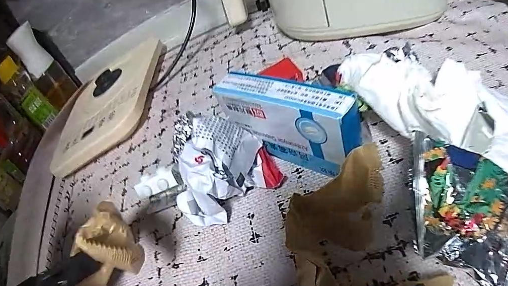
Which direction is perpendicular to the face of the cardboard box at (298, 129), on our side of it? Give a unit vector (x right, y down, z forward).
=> x=-0.58, y=0.71, z=-0.40
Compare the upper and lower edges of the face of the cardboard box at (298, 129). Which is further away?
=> The lower edge.
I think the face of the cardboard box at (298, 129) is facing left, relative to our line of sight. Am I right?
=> Yes.
